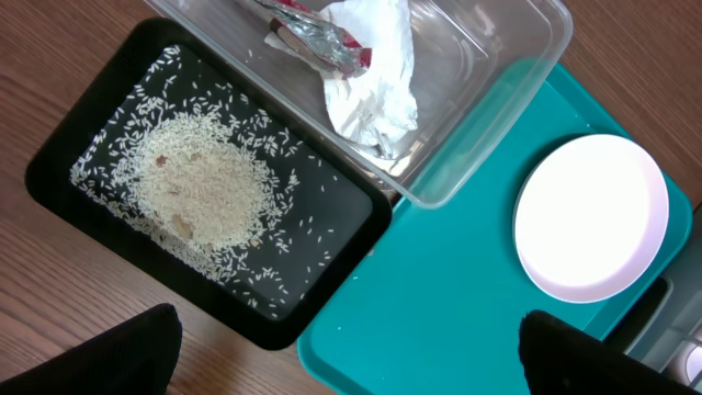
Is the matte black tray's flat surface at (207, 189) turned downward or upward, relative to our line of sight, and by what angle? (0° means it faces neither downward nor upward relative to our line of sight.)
downward by 7°

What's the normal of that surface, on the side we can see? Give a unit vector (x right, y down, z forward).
(0.13, 0.14, -0.98)

